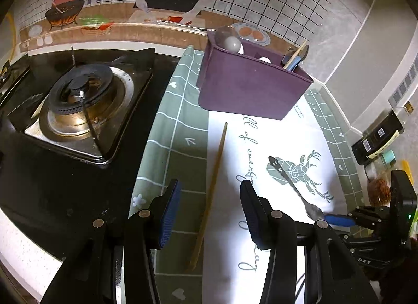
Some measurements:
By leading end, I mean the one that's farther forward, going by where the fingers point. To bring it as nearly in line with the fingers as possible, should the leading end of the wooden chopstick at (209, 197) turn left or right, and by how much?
Turn it left by 15 deg.
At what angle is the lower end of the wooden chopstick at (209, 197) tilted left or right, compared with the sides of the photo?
Left by 13 deg.
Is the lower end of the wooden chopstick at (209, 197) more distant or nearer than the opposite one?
Nearer.
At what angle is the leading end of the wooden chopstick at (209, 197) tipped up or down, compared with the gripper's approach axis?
Up by 35 deg.
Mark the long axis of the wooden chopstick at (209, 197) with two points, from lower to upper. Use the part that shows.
(191, 271) and (226, 122)
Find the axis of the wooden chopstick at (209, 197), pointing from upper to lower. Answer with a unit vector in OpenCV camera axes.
(-0.21, 0.79, -0.58)
